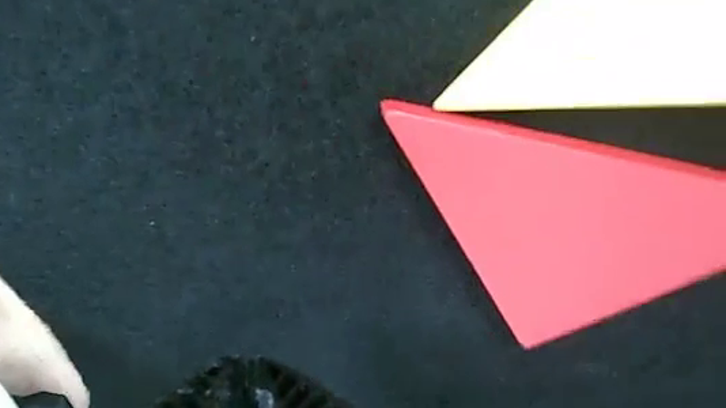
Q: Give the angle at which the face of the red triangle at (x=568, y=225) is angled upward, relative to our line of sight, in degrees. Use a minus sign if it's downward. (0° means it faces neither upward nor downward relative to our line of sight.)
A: -25
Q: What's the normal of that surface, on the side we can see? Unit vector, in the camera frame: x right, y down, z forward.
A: x=0.01, y=0.37, z=-0.93
